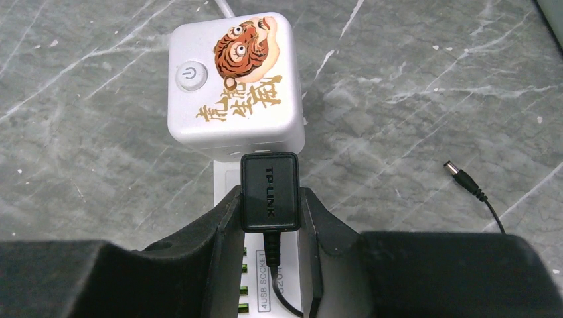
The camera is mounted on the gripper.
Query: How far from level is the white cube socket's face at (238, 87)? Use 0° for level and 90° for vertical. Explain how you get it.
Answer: Normal (right, down, forward): (-0.11, -0.16, -0.98)
Up: (-0.02, -0.18, -0.98)
Result: 5°.
